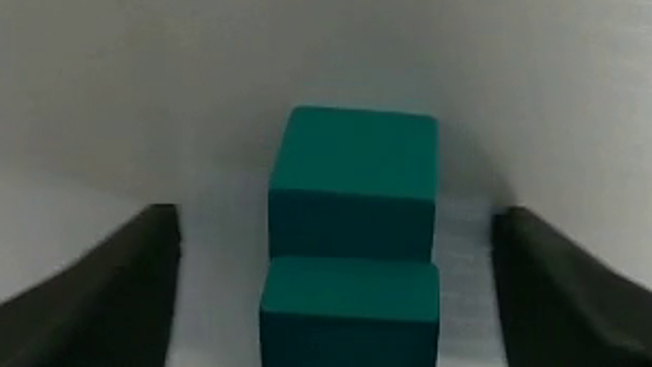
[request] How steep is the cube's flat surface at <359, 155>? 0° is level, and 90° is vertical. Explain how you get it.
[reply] Normal (right, down, forward): x=0.02, y=-0.83, z=-0.55
Up: x=-0.11, y=0.55, z=-0.83
Result: 90 deg
